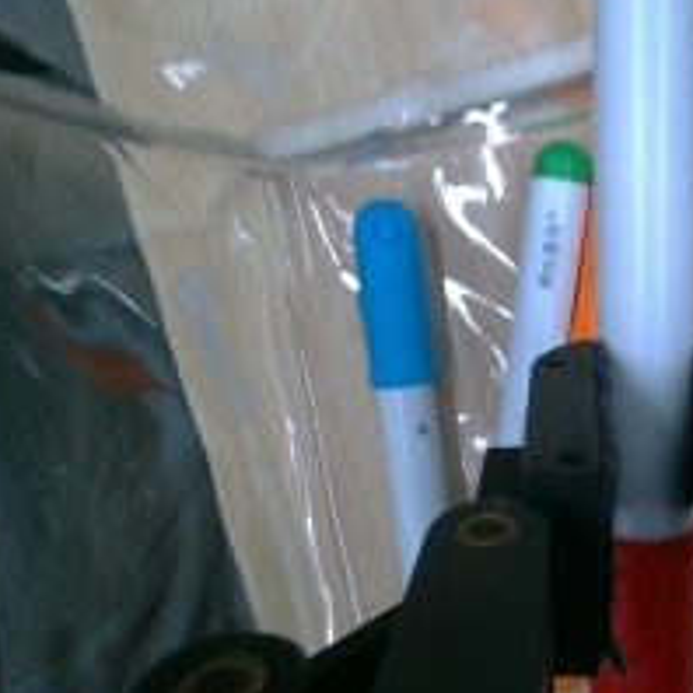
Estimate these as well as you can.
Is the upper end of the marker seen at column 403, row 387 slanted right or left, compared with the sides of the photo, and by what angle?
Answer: 7° left.
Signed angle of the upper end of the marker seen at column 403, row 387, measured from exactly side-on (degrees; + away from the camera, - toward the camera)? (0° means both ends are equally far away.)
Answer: -7
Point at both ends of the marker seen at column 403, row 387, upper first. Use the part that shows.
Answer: column 380, row 200 and column 428, row 575
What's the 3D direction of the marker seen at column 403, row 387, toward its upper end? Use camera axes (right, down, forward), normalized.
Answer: (-0.13, -0.99, -0.05)
